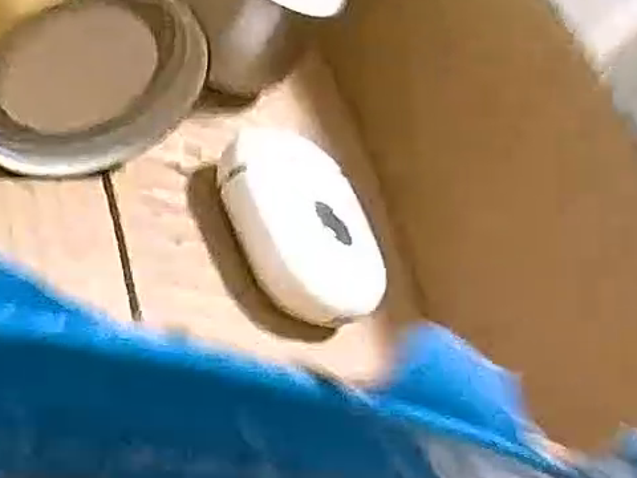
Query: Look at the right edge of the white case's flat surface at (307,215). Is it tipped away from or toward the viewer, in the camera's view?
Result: Away from the viewer.
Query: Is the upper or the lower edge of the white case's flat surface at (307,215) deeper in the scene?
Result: The upper edge.
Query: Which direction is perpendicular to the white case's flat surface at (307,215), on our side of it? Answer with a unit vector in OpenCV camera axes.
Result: x=0.62, y=-0.46, z=-0.64
